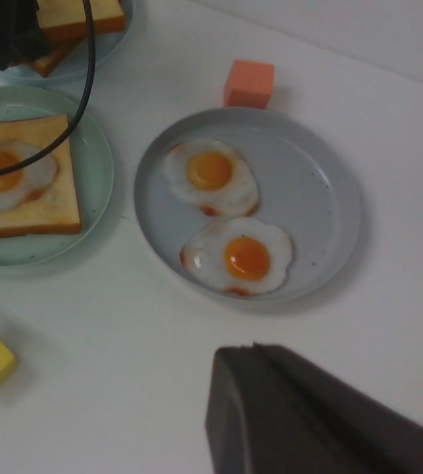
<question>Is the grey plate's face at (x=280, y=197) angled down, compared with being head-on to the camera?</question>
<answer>No</answer>
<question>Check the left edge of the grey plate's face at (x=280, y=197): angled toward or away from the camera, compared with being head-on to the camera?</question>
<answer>Toward</answer>
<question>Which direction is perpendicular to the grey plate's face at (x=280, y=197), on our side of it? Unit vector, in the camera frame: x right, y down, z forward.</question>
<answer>x=0.28, y=-0.42, z=-0.86</answer>
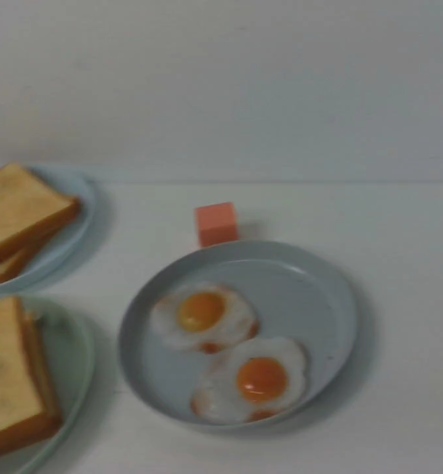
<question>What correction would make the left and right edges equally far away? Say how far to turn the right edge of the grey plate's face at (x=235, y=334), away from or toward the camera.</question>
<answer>Turn it 4 degrees away from the camera</answer>
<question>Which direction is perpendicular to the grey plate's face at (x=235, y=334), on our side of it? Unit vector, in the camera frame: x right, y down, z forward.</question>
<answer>x=-0.07, y=-0.79, z=-0.61</answer>
